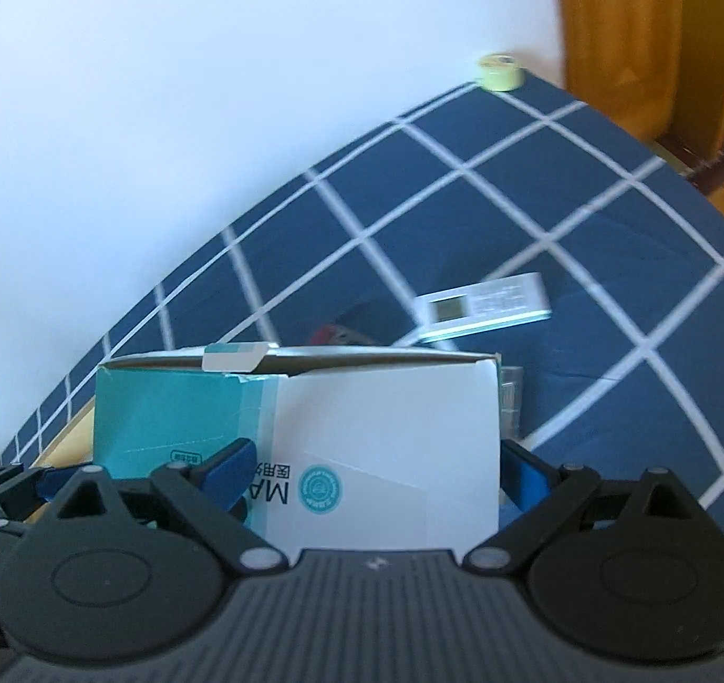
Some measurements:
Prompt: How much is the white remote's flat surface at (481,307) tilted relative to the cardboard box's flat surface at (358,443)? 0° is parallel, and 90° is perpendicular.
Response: 9°

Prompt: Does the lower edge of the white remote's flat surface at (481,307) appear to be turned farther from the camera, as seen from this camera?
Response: No

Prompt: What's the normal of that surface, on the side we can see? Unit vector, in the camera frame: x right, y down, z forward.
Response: x=-0.38, y=-0.35, z=-0.86

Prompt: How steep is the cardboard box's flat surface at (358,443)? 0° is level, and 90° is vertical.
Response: 9°

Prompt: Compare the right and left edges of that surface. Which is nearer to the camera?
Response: The right edge

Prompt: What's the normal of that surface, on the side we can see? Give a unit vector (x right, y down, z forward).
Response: x=-0.27, y=-0.28, z=-0.92

